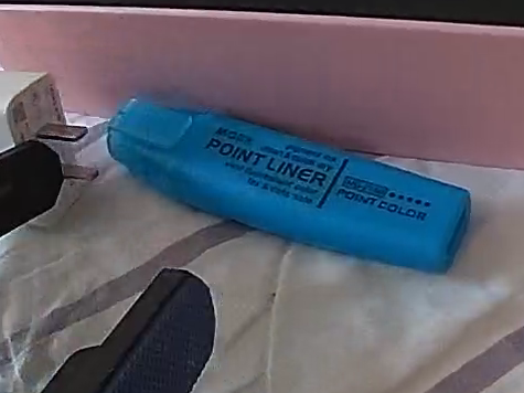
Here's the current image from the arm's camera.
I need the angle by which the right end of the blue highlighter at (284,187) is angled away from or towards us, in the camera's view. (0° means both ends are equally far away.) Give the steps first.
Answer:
Ends: right (464,237); left (108,128)
Axis, left to right (right, down, forward): x=0.84, y=0.26, z=-0.47
Result: 29° towards us
